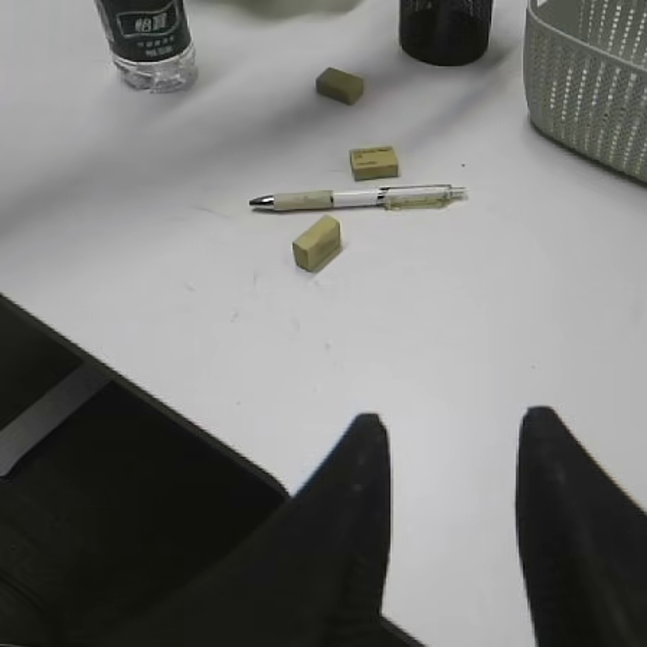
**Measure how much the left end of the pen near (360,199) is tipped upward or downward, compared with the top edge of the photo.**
down by 3 deg

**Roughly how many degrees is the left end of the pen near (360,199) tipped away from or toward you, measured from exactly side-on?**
toward by 5 deg

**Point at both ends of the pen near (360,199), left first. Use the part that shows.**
(249,204) and (466,194)

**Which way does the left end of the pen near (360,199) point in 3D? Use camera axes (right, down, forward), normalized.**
[-1.00, 0.08, -0.02]

